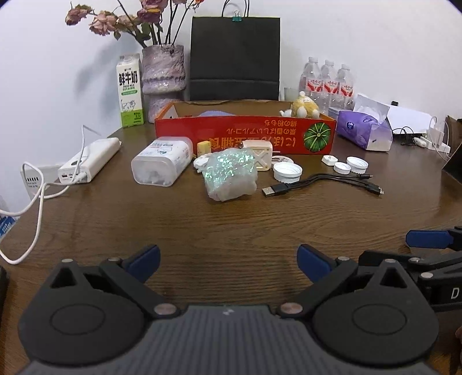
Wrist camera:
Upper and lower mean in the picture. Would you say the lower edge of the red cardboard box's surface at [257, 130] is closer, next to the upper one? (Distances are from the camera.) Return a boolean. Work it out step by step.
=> Normal (right, down, forward): (0.13, 0.53, -0.84)
Result: False
